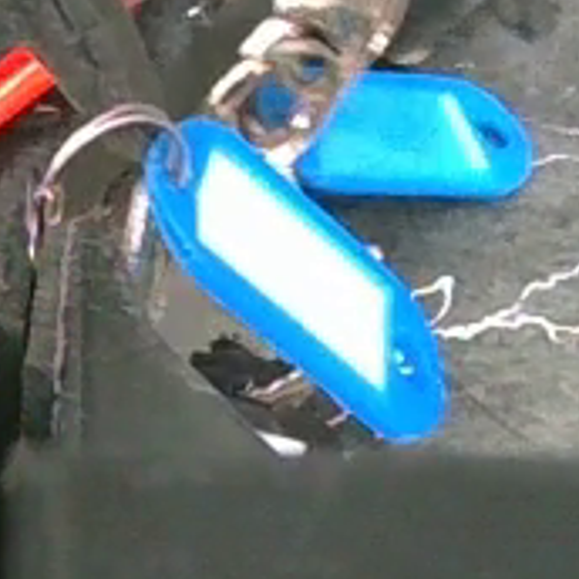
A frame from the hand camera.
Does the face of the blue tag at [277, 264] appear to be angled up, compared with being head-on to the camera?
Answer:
yes
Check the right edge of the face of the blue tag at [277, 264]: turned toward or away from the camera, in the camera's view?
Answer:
away from the camera
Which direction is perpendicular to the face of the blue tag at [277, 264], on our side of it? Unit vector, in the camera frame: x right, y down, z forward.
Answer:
(0.72, -0.35, -0.60)
